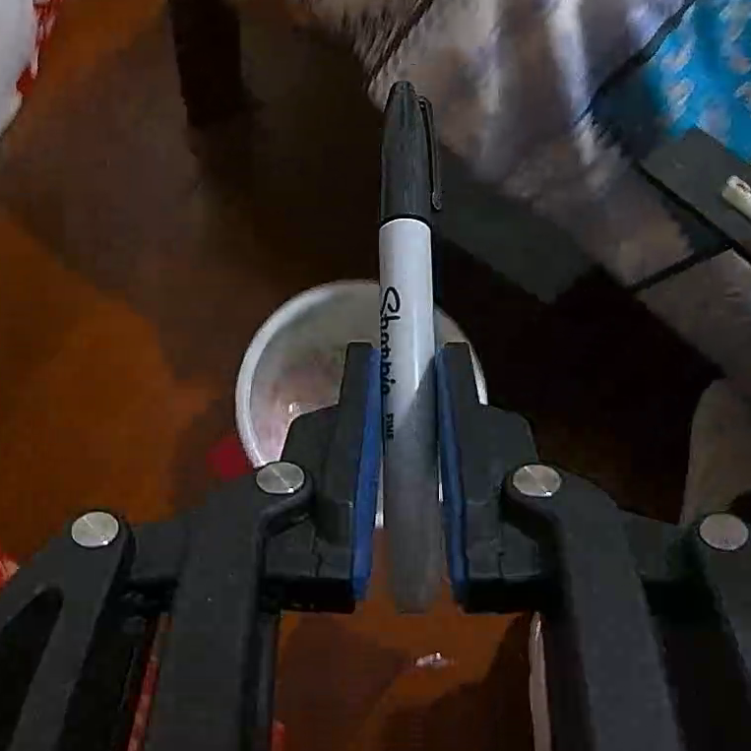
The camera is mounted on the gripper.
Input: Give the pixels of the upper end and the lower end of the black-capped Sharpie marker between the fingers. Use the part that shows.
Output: column 403, row 83 and column 415, row 611
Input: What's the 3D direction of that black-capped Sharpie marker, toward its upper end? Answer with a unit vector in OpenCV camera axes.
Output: x=0.01, y=-0.92, z=0.40
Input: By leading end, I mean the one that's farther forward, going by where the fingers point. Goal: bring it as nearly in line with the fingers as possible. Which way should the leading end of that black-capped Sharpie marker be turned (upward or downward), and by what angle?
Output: turn it 35 deg downward
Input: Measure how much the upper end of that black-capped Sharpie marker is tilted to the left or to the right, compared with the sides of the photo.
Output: 1 deg to the left
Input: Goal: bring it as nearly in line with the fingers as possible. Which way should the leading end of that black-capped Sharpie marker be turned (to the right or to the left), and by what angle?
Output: turn it 1 deg to the right
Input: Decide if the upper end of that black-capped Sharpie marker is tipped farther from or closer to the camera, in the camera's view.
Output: farther from the camera
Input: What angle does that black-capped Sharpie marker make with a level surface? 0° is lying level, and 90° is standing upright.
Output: 13 deg
